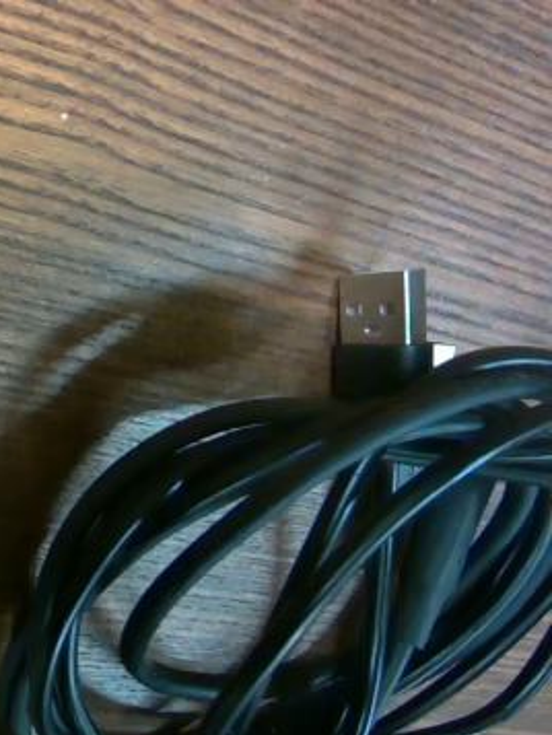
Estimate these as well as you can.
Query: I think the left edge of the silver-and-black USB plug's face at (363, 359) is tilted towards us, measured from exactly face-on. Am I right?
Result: No.
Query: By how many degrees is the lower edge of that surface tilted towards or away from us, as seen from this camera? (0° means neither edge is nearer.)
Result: 2° towards.
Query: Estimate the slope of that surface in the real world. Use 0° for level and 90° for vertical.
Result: 86°.
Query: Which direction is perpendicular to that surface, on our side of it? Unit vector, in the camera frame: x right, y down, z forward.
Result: (-0.78, -0.02, -0.63)
